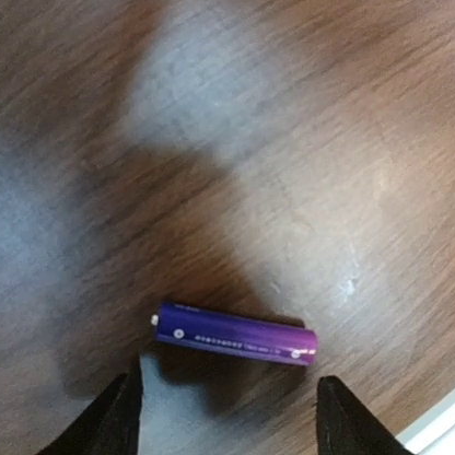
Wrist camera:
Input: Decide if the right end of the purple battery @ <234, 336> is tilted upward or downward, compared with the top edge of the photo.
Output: Down.
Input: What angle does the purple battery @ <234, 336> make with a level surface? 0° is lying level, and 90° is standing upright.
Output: 1 degree.
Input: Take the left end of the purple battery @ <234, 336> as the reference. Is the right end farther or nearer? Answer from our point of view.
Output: Farther.
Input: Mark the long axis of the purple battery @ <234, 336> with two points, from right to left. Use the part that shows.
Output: <316, 349> and <152, 318>
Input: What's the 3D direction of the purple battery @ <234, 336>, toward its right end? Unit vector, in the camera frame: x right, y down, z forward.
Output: (0.96, 0.24, 0.15)
